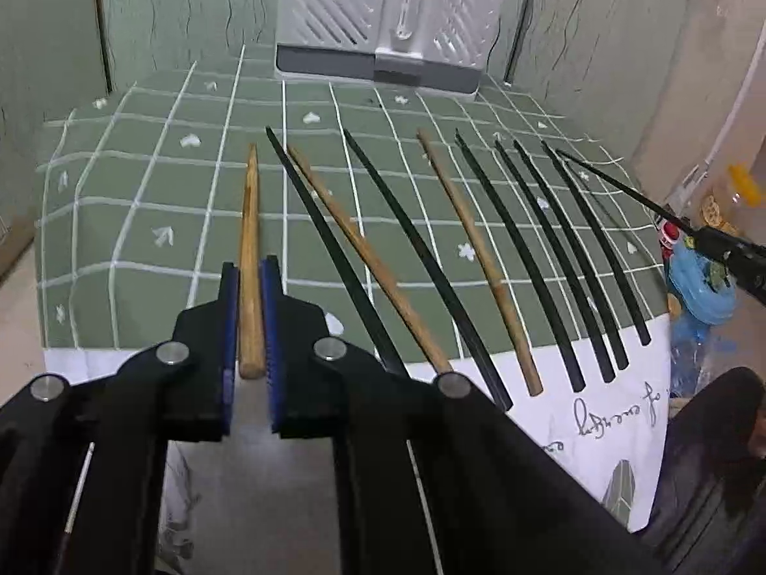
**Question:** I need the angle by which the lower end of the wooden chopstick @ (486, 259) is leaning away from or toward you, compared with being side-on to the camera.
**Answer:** 34° toward.

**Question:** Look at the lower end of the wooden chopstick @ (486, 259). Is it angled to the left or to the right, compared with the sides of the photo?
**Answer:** Right.

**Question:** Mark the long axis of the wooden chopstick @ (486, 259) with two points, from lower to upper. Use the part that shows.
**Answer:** (538, 394) and (417, 130)

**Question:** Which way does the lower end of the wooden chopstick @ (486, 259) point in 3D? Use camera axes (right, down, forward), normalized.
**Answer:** x=0.23, y=0.82, z=-0.53

